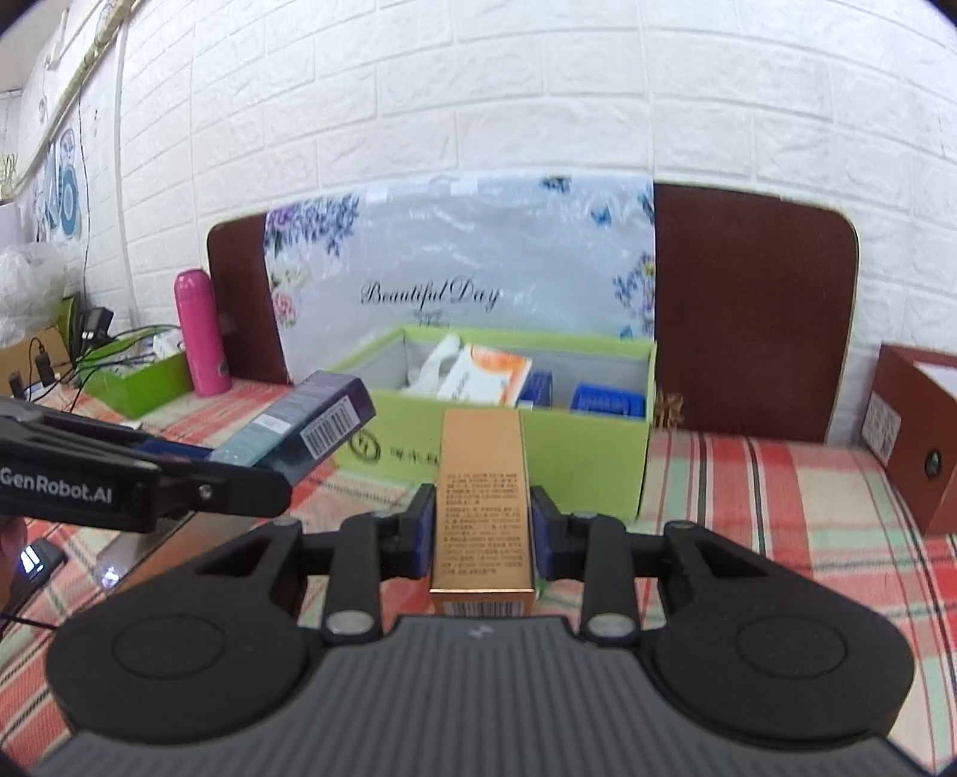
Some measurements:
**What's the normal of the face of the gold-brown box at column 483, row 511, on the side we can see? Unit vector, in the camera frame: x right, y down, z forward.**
x=0.00, y=-0.77, z=-0.64

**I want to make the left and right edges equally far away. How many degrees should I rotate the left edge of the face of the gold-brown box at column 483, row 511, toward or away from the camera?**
0°.

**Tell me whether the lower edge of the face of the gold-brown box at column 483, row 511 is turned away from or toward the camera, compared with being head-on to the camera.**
Toward the camera.

